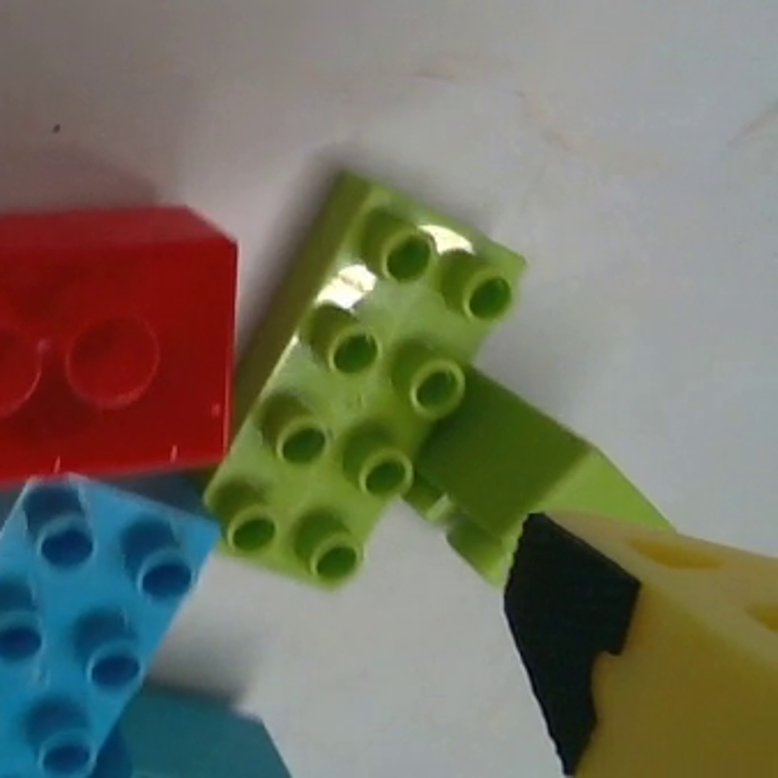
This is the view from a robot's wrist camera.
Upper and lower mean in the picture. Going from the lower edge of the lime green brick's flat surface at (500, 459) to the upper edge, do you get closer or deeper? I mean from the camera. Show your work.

Normal (right, down, forward): (-0.48, -0.55, -0.68)
Result: deeper

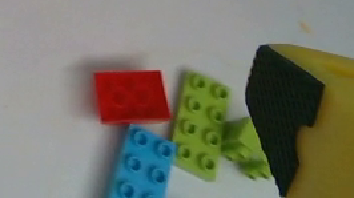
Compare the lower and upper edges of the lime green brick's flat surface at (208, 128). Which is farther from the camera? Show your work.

Normal (right, down, forward): (0.35, -0.19, -0.92)
Result: upper

